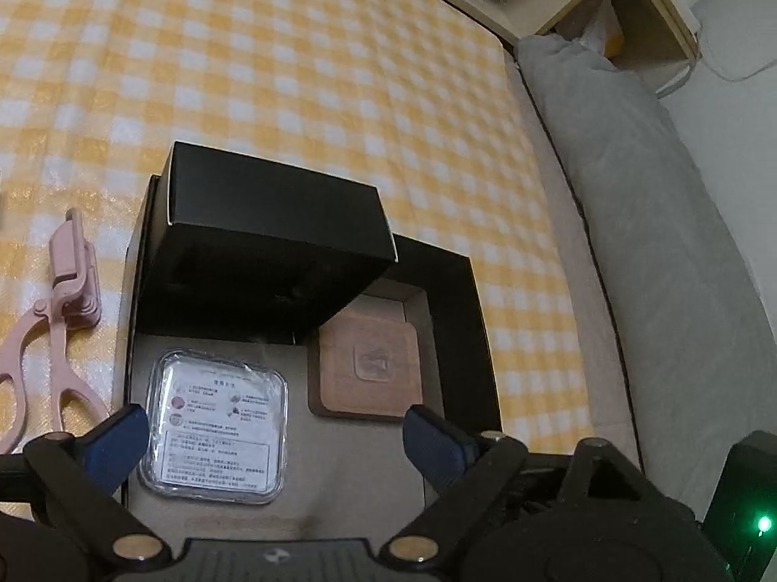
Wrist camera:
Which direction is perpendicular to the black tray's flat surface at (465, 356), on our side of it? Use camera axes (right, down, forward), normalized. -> x=-0.78, y=-0.15, z=-0.61
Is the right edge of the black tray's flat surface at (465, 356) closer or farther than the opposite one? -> closer
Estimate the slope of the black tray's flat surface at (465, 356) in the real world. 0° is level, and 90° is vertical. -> 90°
